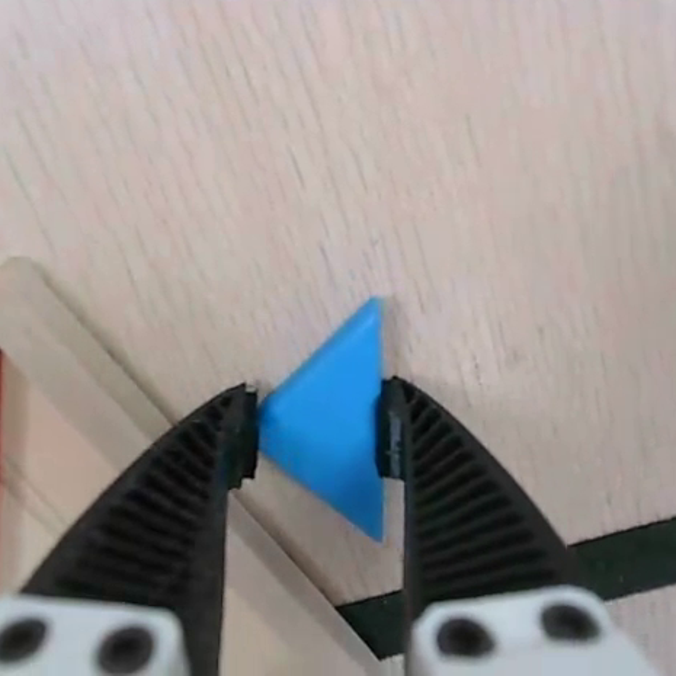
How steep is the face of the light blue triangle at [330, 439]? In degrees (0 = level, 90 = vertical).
3 degrees
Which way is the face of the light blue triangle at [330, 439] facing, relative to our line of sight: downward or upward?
down
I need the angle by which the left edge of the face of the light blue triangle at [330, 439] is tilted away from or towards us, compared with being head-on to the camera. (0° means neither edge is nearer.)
towards by 4 degrees
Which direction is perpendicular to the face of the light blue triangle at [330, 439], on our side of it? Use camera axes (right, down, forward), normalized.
(0.07, 0.32, -0.94)
